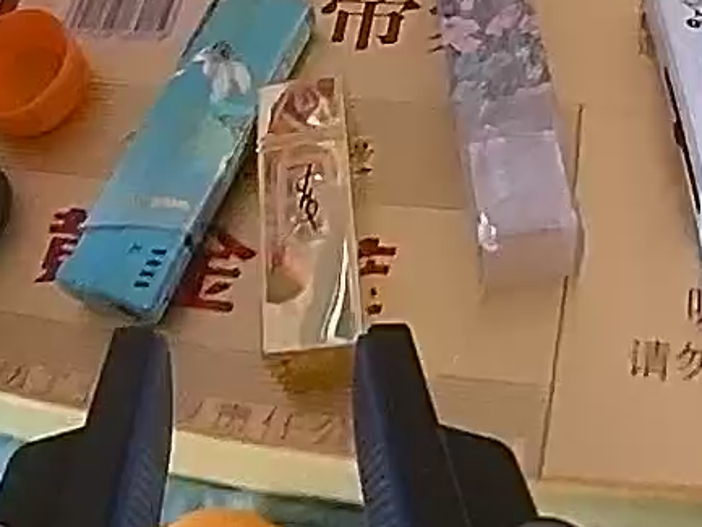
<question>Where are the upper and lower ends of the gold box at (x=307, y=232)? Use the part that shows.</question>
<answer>(x=300, y=80) and (x=314, y=383)</answer>
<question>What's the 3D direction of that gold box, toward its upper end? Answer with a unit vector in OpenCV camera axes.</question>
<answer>[-0.06, -0.85, 0.52]</answer>
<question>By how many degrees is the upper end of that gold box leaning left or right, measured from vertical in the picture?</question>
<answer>left by 3°</answer>
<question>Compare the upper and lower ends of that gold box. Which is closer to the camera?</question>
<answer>lower</answer>
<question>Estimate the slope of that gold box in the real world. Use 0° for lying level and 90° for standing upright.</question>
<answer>0°</answer>
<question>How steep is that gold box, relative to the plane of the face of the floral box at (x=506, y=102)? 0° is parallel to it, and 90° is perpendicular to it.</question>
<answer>4°</answer>
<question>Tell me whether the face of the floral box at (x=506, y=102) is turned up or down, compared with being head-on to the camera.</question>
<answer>up</answer>
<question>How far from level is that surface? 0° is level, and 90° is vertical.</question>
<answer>9°</answer>
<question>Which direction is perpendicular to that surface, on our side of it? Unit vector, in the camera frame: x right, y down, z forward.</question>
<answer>[-0.28, -0.42, -0.87]</answer>
